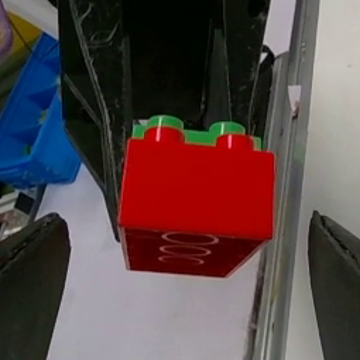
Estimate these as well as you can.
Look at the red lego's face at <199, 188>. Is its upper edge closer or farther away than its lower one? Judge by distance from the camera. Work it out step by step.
Normal (right, down, forward): (0.06, -0.33, -0.94)
Result: farther away

